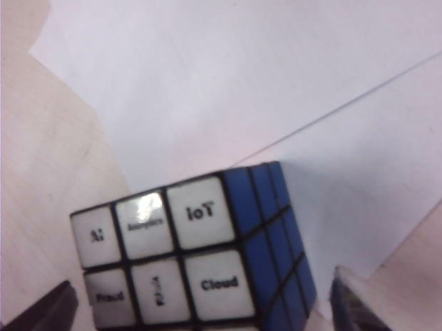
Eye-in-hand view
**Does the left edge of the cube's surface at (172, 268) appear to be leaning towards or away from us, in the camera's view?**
away

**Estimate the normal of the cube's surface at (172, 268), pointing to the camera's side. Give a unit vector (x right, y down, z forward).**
[-0.41, 0.05, -0.91]

